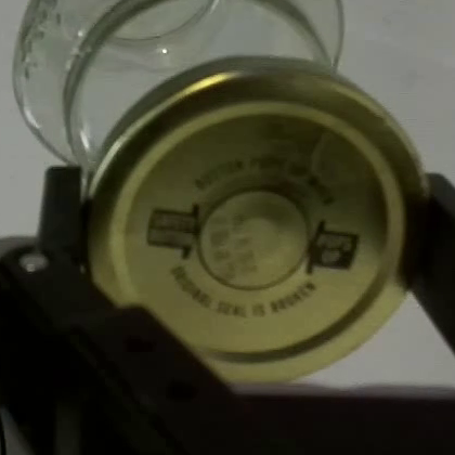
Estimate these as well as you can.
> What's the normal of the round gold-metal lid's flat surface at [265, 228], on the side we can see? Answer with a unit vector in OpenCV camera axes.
(0.11, 0.42, -0.90)
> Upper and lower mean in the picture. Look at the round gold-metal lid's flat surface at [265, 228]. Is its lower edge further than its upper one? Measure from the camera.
yep
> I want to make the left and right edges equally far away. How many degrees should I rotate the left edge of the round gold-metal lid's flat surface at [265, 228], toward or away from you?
turn it away from me by 10 degrees
